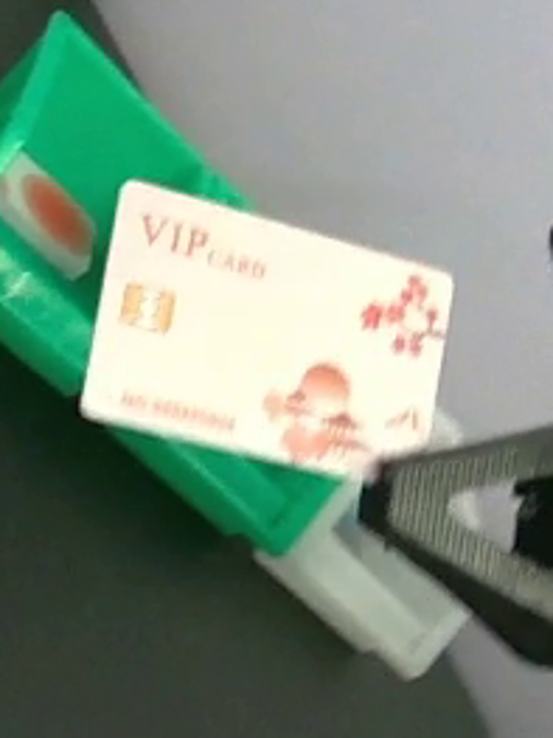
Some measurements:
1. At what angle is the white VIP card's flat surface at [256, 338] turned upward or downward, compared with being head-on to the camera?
Upward by 13°.
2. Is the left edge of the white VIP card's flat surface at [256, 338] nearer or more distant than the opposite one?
Nearer.
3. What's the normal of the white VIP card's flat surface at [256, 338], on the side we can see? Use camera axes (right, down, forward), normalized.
(0.41, -0.19, -0.89)
